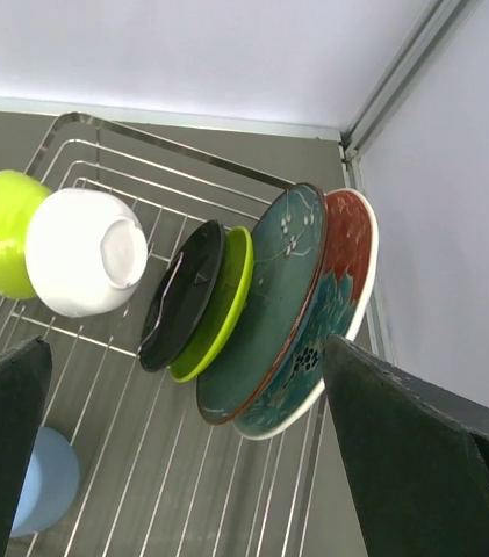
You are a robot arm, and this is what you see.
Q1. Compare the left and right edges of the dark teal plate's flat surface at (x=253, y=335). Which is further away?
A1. The left edge

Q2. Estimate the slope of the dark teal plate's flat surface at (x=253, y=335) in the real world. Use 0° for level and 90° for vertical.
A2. 70 degrees

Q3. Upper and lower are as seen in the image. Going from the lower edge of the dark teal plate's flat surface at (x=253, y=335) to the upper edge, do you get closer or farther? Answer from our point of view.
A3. Farther

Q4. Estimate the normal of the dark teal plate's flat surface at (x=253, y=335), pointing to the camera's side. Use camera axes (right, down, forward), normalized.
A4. (-0.80, -0.45, -0.40)

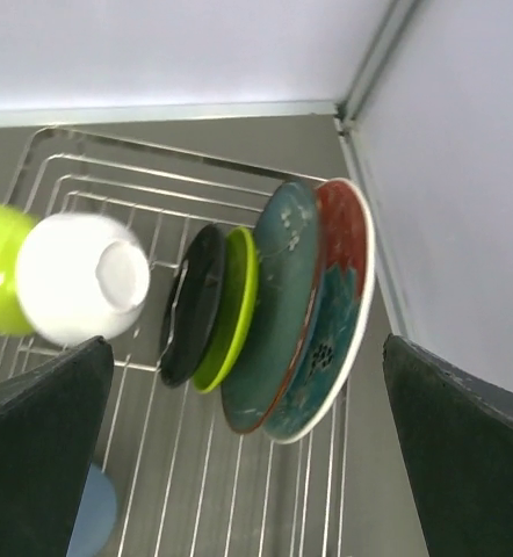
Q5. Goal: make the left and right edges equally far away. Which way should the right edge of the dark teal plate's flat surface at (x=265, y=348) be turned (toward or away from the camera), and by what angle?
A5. Turn it 64 degrees away from the camera

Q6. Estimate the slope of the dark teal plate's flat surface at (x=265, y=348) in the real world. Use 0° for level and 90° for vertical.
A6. 72 degrees

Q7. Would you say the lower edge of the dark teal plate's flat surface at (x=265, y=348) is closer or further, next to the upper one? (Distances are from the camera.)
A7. Closer

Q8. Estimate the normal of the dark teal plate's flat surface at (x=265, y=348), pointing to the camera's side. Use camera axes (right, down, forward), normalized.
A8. (-0.89, -0.26, -0.38)

